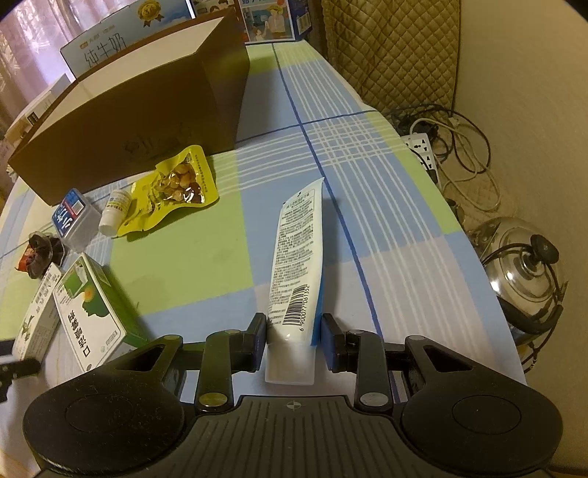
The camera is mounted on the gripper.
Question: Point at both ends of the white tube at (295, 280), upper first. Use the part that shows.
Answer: (303, 176) and (287, 385)

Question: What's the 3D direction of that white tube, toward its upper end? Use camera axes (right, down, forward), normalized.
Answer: [0.07, -0.80, 0.59]

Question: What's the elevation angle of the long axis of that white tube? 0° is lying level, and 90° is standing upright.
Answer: 6 deg

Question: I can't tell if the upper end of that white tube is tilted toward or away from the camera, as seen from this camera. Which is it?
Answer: away from the camera

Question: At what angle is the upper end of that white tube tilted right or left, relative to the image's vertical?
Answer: 4 deg right

